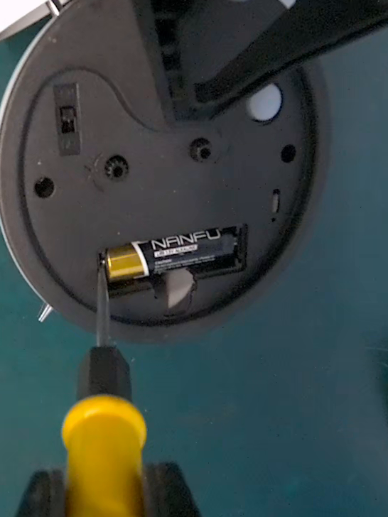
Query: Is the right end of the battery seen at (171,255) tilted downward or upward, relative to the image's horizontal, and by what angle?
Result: Up by 8°.
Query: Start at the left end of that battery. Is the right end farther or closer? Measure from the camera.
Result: Farther.
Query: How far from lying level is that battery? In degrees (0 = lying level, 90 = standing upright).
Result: 1°.
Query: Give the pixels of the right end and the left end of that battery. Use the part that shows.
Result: (244,245) and (102,265)
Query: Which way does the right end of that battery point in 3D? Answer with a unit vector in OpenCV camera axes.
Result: [0.89, -0.13, 0.44]
